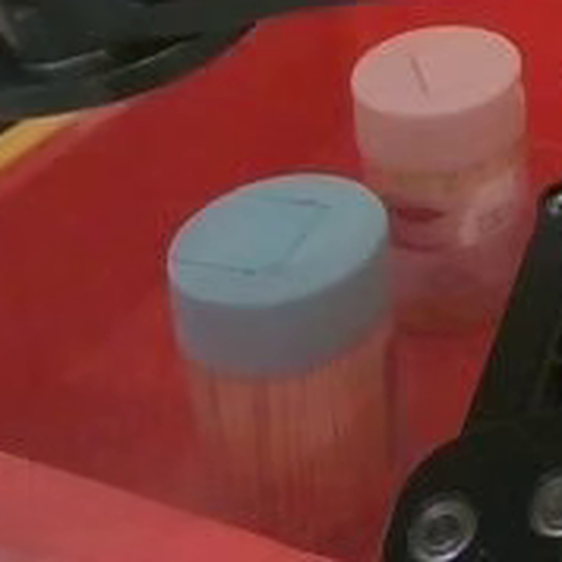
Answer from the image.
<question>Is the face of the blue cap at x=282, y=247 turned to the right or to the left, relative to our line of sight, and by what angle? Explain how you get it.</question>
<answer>Normal (right, down, forward): [-0.12, -0.74, -0.67]
Result: 11 degrees to the left</answer>
